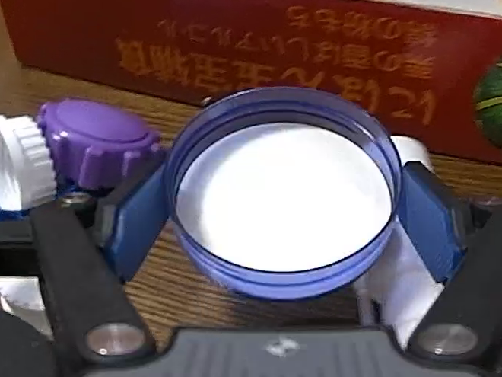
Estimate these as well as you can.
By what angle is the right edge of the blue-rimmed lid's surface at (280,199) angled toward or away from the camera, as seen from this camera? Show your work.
Normal (right, down, forward): (0.00, -0.59, -0.81)
Result: away by 2 deg
